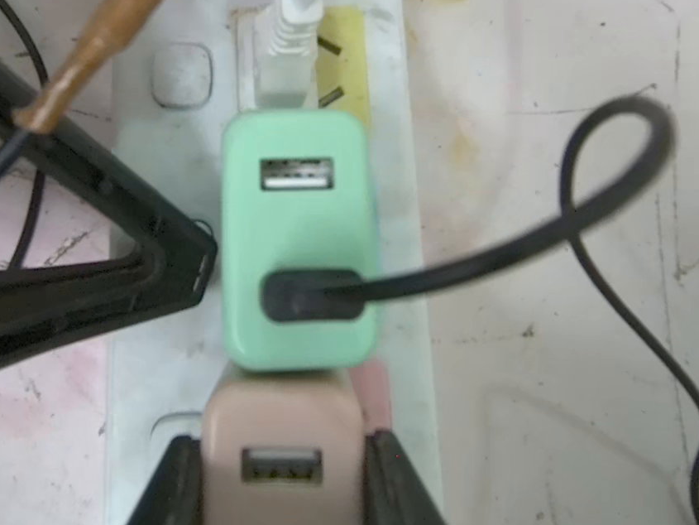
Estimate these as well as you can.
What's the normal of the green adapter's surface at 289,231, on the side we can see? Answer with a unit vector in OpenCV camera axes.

x=0.09, y=-0.04, z=-1.00

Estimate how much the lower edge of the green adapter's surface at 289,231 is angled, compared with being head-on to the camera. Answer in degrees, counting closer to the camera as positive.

5

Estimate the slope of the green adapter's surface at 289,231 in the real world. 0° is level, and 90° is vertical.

5°

